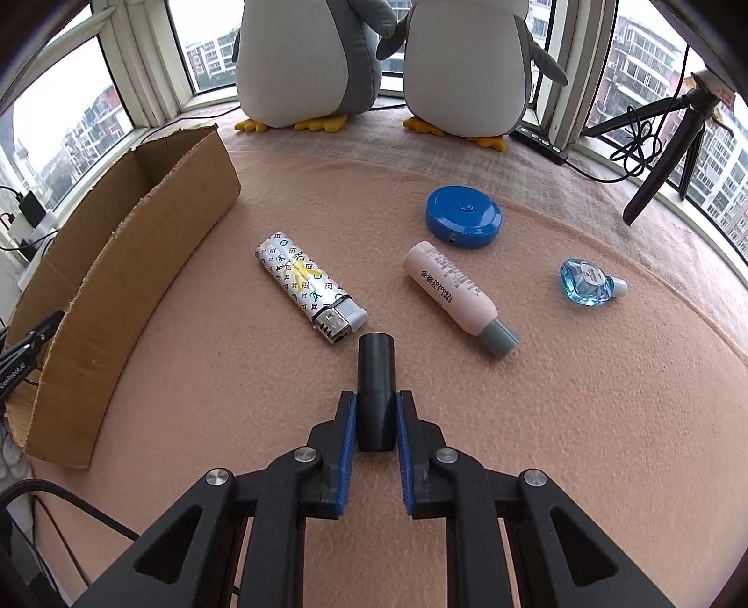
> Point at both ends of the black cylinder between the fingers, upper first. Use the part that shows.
column 376, row 332 and column 374, row 452
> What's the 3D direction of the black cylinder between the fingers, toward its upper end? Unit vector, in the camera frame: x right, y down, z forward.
[0.02, -0.87, 0.50]
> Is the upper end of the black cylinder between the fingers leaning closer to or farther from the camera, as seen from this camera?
Farther.
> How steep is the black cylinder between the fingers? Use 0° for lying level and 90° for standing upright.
1 degree.
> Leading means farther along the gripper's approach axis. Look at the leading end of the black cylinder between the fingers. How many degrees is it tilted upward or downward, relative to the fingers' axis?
50 degrees up.
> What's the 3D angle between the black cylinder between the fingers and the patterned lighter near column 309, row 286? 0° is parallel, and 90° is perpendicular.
42 degrees.
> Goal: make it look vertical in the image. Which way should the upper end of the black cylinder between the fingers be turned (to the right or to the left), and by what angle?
Turn it 1 degree left.
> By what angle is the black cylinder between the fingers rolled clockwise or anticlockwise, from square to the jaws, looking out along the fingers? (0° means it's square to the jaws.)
1 degree clockwise.
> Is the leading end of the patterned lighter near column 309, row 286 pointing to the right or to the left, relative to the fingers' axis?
Left.
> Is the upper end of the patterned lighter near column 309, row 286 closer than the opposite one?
Nope.
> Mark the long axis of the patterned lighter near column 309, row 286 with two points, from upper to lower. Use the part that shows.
column 267, row 238 and column 352, row 334
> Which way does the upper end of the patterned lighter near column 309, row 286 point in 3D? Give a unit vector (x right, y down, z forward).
[-0.65, -0.65, 0.40]
